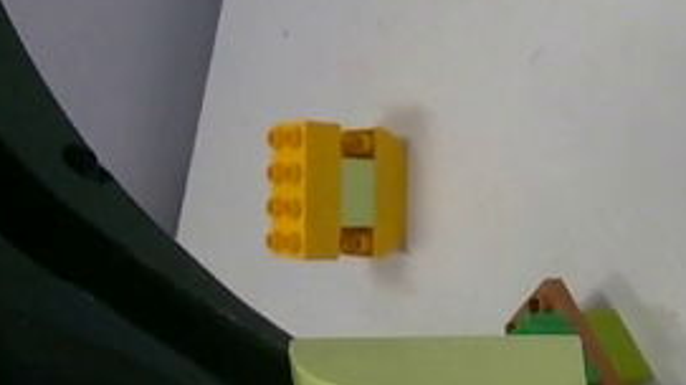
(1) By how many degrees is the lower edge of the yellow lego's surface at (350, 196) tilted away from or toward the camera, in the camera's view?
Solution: 1 degree away.
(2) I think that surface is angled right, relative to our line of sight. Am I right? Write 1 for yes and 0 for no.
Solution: 1
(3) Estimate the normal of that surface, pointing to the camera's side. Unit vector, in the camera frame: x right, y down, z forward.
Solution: (0.53, 0.02, -0.85)
